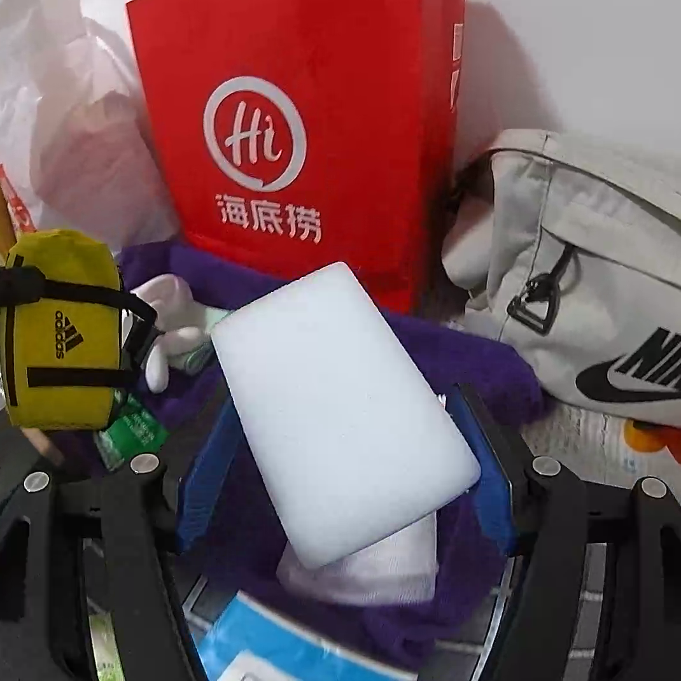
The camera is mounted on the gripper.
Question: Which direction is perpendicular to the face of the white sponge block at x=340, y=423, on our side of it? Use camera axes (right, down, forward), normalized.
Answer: x=-0.13, y=-0.48, z=-0.87

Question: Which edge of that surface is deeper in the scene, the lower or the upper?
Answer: upper

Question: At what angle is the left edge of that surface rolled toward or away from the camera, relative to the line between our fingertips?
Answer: 7 degrees away

